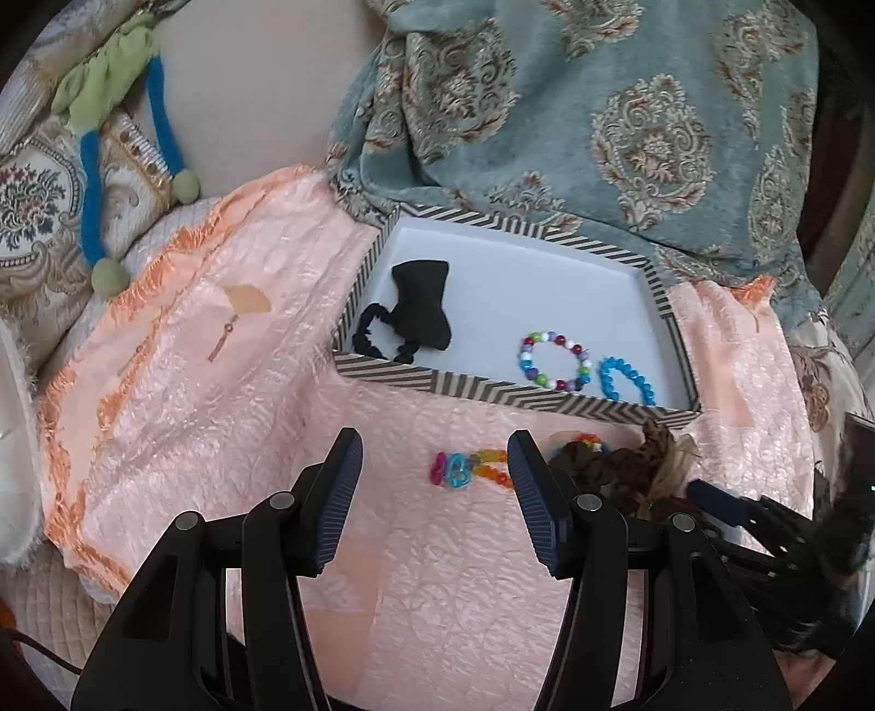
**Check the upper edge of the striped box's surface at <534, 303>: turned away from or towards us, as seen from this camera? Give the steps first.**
Normal (right, down, forward): [0.08, -0.58, -0.81]
Result: away

